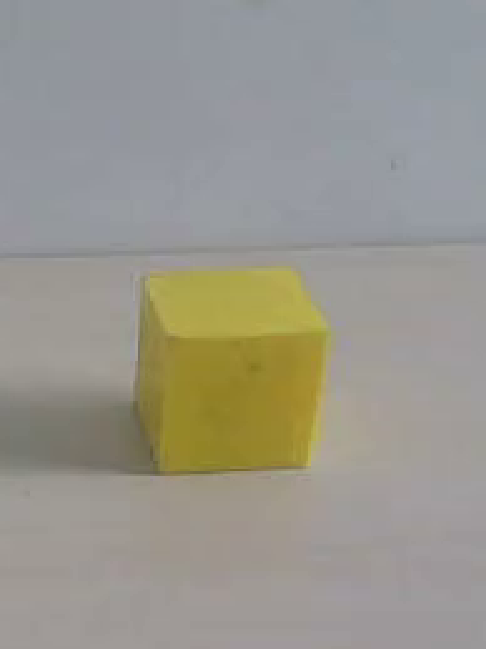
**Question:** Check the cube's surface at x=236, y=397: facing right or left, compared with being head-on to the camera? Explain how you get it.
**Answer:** Normal (right, down, forward): x=0.18, y=0.46, z=-0.87
Result: Right

